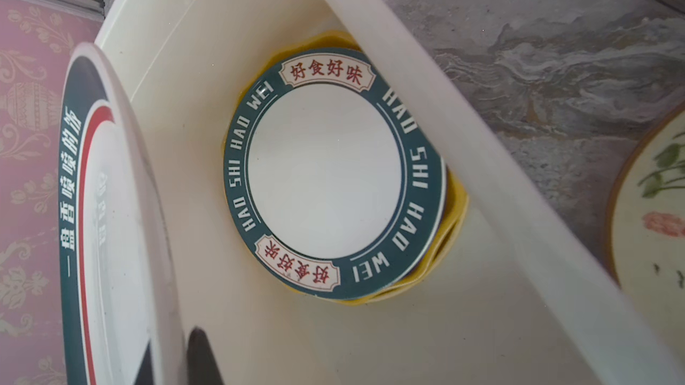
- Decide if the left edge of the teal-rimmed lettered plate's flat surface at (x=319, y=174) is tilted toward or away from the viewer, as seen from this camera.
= Away from the viewer
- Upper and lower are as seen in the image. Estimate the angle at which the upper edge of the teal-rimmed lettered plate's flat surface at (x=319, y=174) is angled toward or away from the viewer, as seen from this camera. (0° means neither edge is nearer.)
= 3 degrees toward the viewer
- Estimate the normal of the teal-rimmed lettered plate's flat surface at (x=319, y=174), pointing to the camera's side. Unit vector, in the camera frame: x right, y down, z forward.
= x=-0.42, y=0.08, z=-0.90
